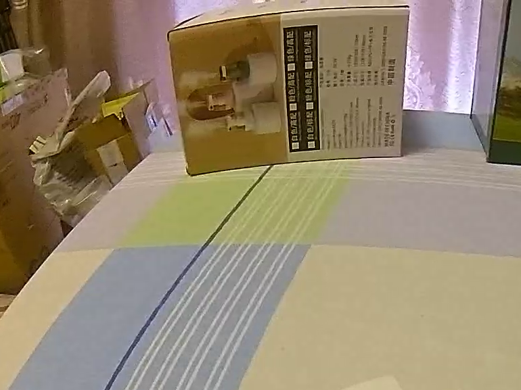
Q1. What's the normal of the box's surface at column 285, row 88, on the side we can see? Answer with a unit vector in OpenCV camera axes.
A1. x=-0.11, y=0.45, z=-0.89

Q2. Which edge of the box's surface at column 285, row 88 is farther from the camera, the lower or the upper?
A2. lower

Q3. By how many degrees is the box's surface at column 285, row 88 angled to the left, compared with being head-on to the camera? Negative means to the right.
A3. 5

